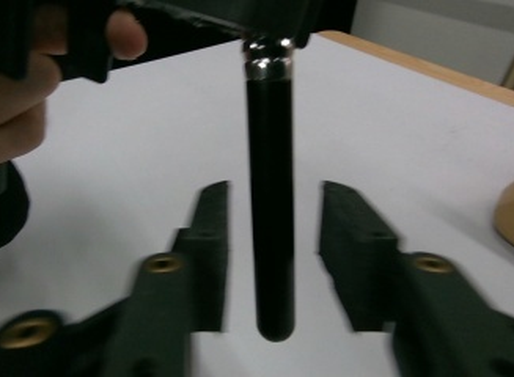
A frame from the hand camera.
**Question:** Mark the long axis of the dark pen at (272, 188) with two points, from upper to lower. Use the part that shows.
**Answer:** (267, 37) and (276, 340)

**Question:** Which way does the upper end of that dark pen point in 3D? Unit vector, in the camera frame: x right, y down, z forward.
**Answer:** x=-0.04, y=-0.94, z=-0.33

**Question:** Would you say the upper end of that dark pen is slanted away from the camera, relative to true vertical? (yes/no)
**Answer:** Yes.

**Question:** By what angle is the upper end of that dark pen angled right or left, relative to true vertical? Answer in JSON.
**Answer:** {"direction": "left", "degrees": 4}

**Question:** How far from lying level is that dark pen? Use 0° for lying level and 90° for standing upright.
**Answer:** 68°.

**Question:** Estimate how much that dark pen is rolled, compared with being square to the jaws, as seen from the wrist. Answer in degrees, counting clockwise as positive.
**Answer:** -3

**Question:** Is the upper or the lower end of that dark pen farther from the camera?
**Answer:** The lower end.

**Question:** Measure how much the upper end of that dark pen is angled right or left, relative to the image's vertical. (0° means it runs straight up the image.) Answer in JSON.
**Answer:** {"direction": "left", "degrees": 2}

